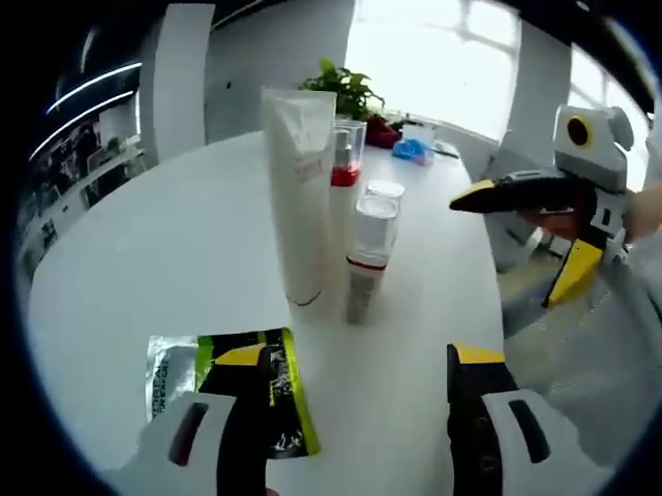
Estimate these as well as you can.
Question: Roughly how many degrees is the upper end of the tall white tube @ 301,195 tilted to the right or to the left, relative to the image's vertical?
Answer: 0°

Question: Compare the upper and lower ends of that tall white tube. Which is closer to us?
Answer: Upper

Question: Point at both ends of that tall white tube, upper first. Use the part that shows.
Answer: 305,86 and 306,305

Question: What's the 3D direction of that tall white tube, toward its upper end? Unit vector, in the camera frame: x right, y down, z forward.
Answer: [0.04, -0.82, -0.58]

